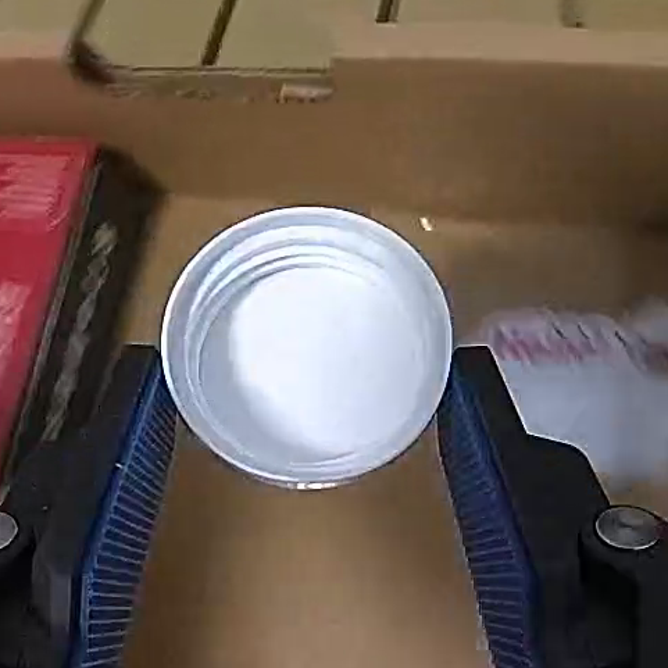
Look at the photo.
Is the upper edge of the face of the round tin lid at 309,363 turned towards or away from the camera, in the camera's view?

away

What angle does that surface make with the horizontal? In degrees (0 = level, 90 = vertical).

16 degrees

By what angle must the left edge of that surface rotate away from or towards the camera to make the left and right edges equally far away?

0 degrees

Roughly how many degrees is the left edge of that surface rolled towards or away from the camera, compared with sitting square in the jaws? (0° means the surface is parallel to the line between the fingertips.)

0 degrees

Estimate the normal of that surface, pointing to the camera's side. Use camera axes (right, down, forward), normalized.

(0.03, -0.35, -0.93)

